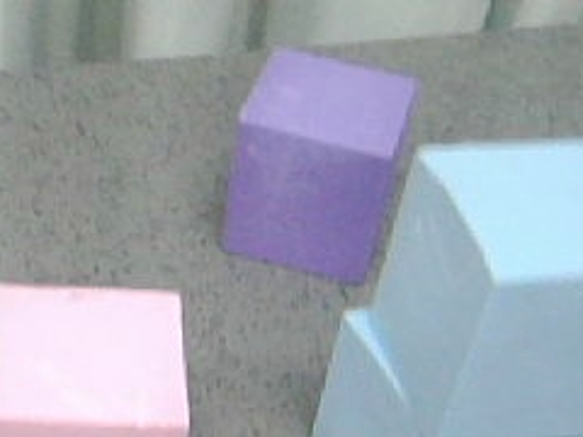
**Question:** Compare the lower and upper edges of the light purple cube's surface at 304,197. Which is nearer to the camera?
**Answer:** Upper

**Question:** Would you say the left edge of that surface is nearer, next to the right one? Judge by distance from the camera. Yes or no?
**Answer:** No

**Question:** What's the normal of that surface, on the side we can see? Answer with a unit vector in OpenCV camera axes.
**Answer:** x=-0.24, y=0.53, z=-0.81

